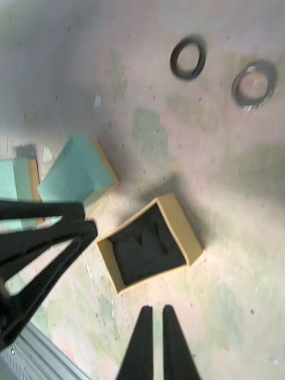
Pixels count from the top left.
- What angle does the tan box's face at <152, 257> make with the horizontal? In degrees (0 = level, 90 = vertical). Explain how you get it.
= Normal (right, down, forward): x=-0.61, y=0.14, z=-0.78
Up: x=-0.59, y=0.14, z=-0.80
Result: 2°.
